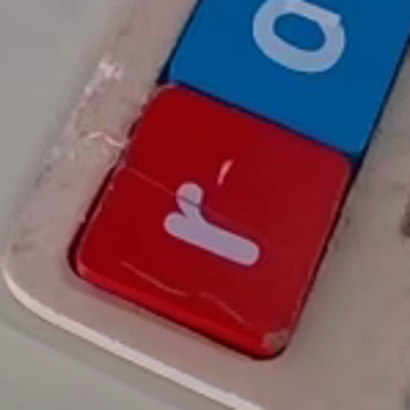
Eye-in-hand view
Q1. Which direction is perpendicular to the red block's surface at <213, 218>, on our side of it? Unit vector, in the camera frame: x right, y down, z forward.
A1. (0.09, -0.32, -0.94)

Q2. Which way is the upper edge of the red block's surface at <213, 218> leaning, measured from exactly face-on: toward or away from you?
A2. away from me

